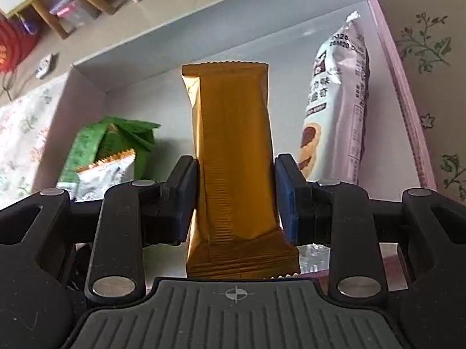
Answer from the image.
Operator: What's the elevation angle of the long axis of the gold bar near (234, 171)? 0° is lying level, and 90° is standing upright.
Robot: 12 degrees
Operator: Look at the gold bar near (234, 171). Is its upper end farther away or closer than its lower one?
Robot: Farther away
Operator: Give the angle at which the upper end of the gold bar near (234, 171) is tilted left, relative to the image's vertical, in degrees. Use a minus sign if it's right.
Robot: 3
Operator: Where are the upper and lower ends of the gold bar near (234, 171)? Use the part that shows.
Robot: (228, 61) and (240, 281)
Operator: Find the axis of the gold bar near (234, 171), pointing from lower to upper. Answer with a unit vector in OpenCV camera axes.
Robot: [-0.05, -0.96, 0.28]
